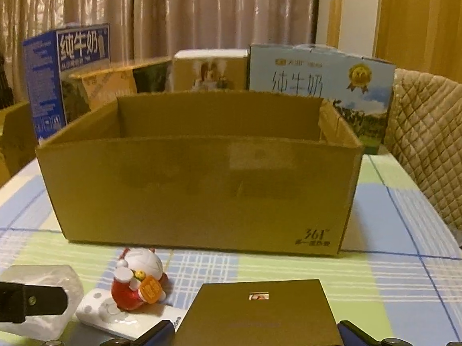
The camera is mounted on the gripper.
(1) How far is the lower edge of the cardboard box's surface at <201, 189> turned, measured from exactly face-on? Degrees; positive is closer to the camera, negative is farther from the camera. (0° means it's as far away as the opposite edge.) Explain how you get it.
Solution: Normal (right, down, forward): (-0.11, 0.46, -0.88)
Result: -31
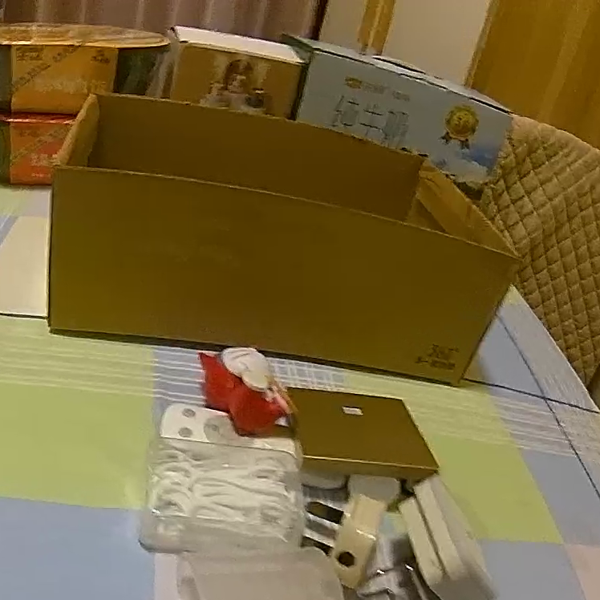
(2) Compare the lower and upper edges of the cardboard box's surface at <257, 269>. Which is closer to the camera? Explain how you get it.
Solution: Normal (right, down, forward): (0.16, 0.56, -0.81)
Result: the upper edge
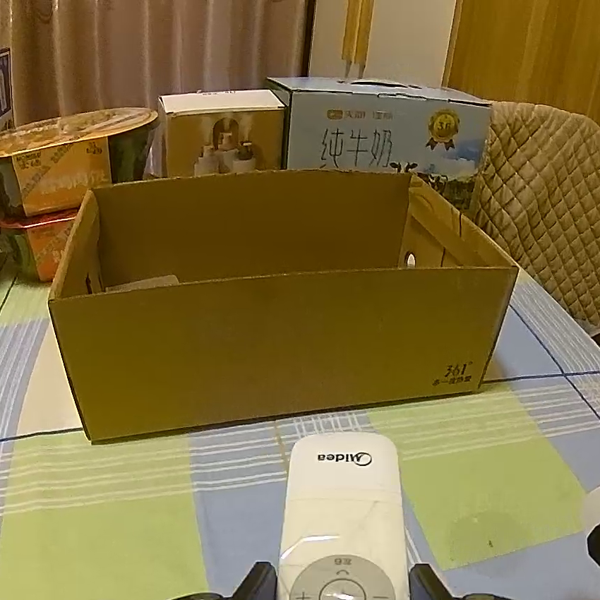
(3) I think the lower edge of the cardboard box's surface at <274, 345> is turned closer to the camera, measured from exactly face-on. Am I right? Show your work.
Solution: Normal (right, down, forward): (0.22, 0.53, -0.82)
Result: no
